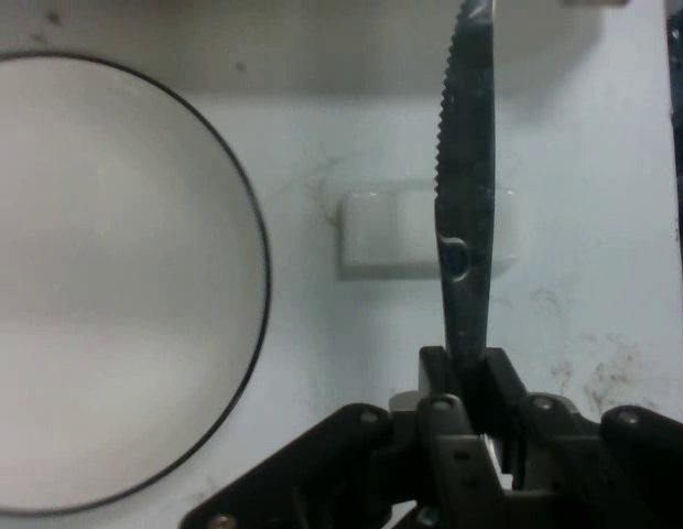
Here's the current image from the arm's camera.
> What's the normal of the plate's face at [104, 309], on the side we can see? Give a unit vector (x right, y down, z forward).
x=-0.03, y=-0.09, z=-1.00
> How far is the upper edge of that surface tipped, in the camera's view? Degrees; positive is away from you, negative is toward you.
1
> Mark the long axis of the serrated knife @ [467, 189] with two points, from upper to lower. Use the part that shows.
[470, 0] and [464, 365]
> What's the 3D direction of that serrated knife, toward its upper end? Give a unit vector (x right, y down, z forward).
x=-0.03, y=-0.97, z=-0.25
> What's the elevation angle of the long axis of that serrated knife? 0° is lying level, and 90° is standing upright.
20 degrees
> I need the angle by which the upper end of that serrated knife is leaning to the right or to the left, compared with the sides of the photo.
1 degree right
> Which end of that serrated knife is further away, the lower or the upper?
lower
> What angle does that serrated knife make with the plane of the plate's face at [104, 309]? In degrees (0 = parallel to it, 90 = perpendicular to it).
19 degrees
